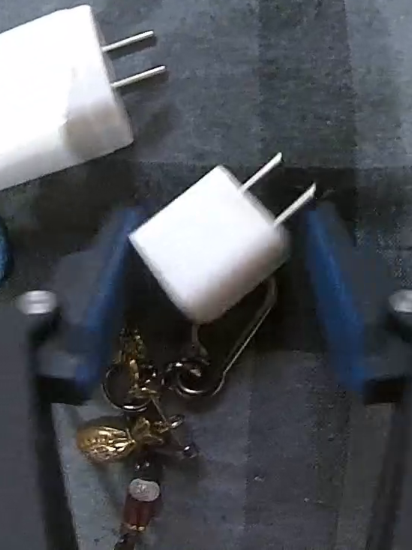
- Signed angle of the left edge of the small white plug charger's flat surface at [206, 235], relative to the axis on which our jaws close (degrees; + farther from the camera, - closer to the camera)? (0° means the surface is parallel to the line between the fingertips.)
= 2
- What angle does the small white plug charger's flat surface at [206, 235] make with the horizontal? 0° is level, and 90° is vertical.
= 11°
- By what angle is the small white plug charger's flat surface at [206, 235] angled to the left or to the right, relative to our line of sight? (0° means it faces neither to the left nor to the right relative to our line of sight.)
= 4° to the left
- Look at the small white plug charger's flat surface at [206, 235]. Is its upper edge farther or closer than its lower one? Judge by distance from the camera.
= farther
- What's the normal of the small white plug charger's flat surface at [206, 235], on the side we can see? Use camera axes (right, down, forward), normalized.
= (-0.07, -0.15, -0.99)
